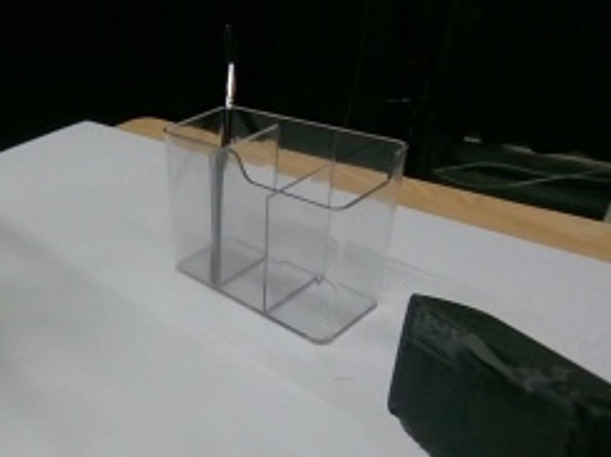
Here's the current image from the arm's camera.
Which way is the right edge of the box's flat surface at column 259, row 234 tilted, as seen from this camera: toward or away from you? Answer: Toward me
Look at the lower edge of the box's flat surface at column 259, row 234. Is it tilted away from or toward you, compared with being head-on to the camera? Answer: Away from me
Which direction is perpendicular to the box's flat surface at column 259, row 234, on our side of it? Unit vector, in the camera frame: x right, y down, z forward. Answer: (-0.59, 0.36, -0.72)
